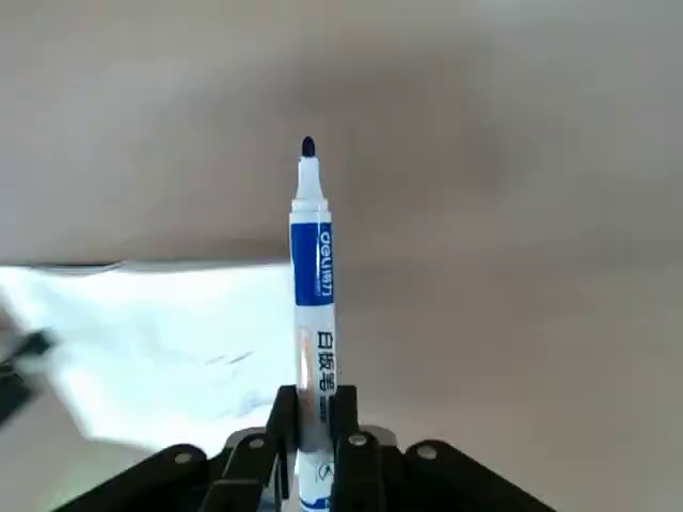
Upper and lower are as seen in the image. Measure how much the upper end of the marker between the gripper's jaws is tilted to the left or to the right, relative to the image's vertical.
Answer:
Left by 2°
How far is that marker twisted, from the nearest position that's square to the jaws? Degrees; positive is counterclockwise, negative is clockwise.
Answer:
1
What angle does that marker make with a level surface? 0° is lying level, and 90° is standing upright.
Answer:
26°
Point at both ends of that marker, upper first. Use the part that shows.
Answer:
(307,137) and (320,511)
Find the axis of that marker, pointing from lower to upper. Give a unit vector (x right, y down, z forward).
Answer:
x=-0.03, y=-1.00, z=-0.03
